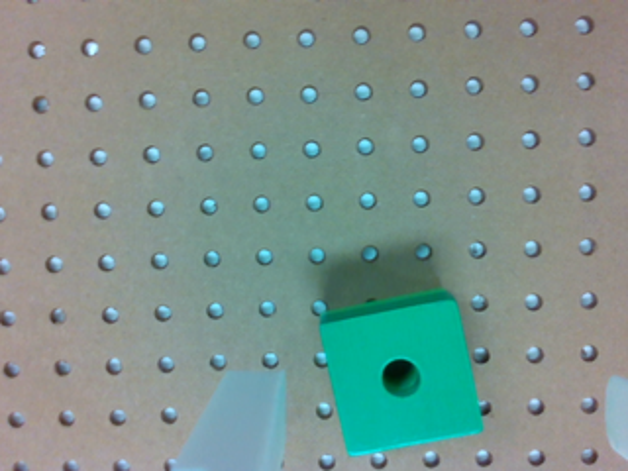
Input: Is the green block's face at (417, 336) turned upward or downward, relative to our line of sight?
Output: down
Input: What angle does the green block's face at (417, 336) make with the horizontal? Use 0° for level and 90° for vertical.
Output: 1°
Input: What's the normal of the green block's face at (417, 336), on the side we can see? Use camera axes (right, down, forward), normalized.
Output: x=-0.04, y=0.07, z=-1.00
